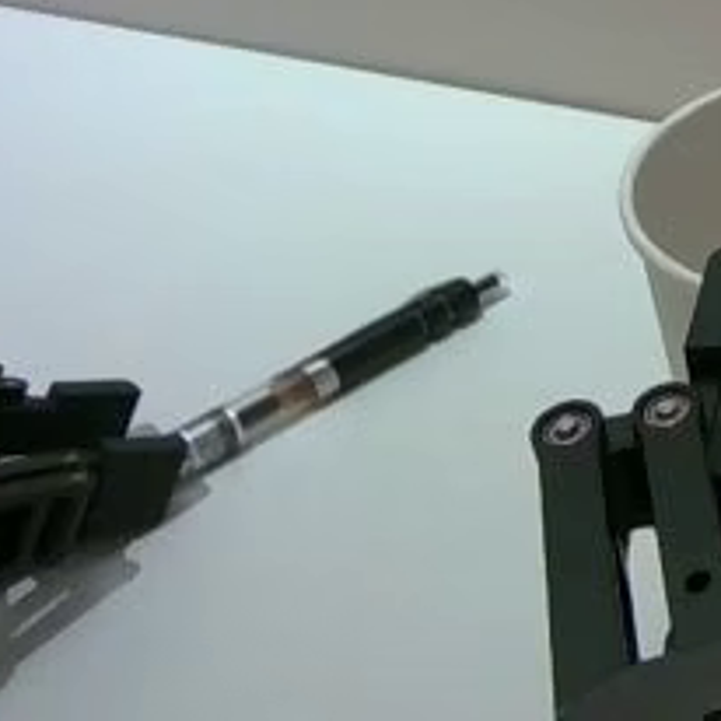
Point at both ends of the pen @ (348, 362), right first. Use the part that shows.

(501, 277) and (176, 458)

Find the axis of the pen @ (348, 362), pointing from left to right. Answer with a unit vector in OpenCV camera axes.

x=0.81, y=-0.44, z=0.38

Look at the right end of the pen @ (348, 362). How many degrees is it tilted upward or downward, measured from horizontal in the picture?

Upward by 29 deg

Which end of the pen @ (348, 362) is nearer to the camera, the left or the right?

The left end

